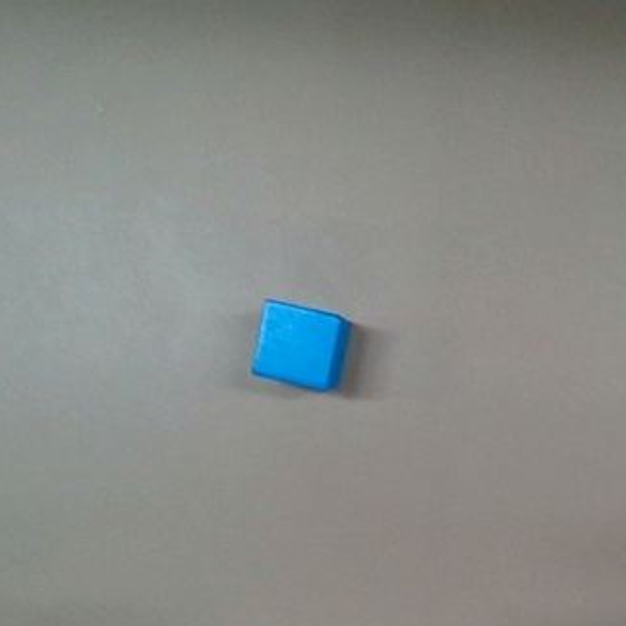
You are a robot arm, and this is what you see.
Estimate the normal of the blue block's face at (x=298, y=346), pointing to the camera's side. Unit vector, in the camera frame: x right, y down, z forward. [-0.17, -0.07, -0.98]
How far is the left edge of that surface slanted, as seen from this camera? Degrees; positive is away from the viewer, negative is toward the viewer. 11
